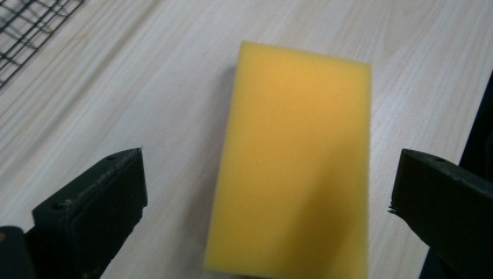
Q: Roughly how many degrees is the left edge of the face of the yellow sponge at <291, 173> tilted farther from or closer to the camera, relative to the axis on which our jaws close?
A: 4 degrees closer
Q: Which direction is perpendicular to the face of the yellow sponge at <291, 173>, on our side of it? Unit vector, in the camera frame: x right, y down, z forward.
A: (0.07, -0.22, -0.97)
